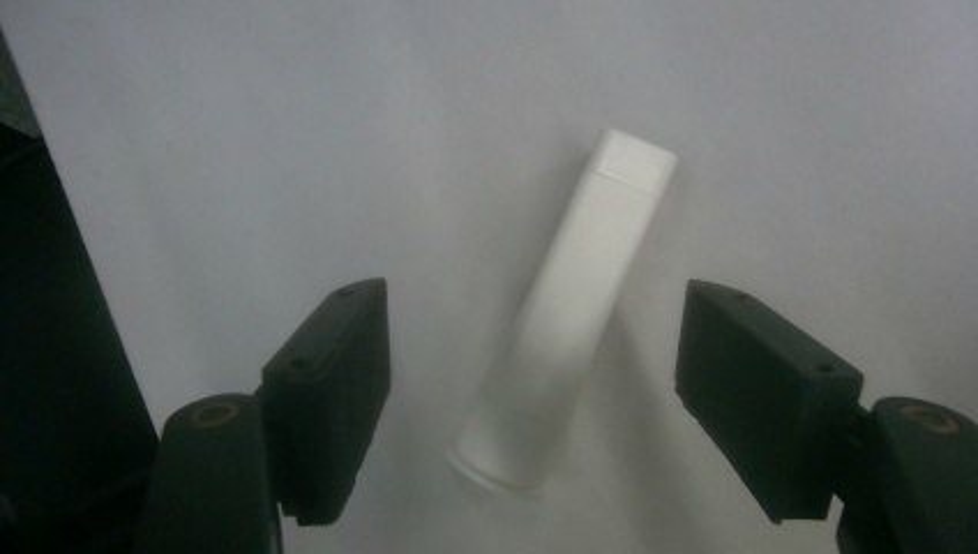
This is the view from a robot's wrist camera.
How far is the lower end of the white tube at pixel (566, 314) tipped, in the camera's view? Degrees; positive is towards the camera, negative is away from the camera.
2
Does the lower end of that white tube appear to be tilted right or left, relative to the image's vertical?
left
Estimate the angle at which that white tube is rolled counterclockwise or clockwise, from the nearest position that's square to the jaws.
clockwise by 25°
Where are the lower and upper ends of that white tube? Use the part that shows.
(489, 488) and (643, 140)
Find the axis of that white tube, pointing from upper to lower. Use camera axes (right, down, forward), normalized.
[-0.41, 0.91, -0.03]
